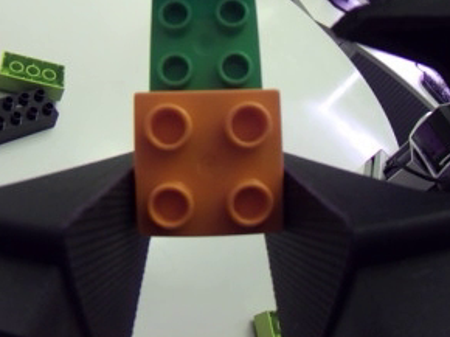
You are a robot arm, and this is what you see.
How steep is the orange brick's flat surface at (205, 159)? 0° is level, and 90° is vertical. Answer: 52 degrees
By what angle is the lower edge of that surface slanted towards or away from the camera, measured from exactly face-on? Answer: 7 degrees away
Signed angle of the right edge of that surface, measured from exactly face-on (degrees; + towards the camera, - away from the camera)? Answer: -2
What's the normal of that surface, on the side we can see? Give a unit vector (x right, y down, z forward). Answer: [0.10, 0.14, -0.99]
